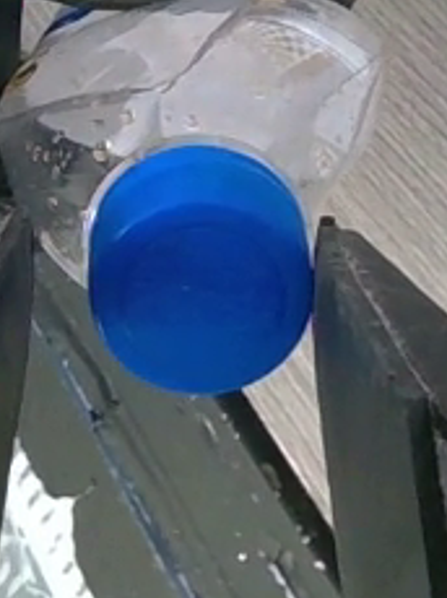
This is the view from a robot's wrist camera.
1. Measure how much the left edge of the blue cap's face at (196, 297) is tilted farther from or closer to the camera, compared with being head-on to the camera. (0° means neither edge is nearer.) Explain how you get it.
Normal (right, down, forward): (0.04, 0.53, -0.85)
Result: 1° closer
